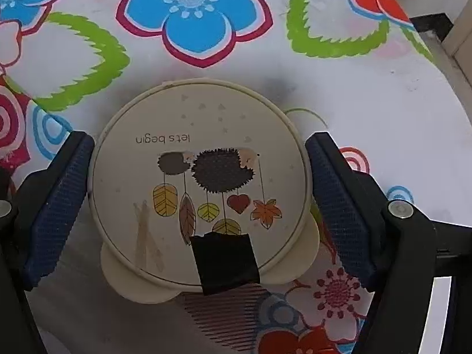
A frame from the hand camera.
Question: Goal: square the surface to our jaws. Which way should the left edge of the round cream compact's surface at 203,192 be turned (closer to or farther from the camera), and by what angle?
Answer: turn it 1 deg closer to the camera

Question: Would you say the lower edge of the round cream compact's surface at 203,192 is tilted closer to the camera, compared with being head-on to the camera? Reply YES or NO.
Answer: YES

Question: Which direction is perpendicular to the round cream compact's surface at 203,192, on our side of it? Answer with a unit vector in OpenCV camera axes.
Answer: x=0.08, y=-0.25, z=-0.97

